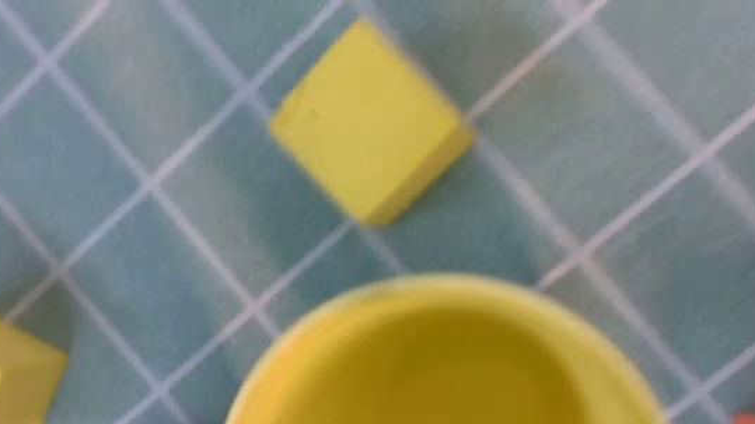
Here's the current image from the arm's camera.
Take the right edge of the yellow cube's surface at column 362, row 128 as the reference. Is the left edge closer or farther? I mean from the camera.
farther
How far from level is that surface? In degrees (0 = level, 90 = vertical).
3 degrees
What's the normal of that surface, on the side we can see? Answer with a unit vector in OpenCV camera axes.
[-0.21, -0.04, -0.98]
